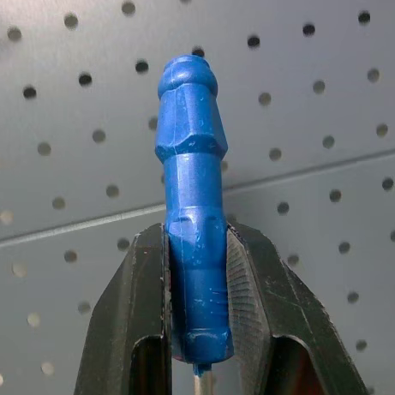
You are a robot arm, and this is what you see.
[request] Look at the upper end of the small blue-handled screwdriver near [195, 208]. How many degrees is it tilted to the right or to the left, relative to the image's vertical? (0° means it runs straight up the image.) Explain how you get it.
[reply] Ends: upper [186, 55]; lower [202, 364]
Result: to the left by 3°
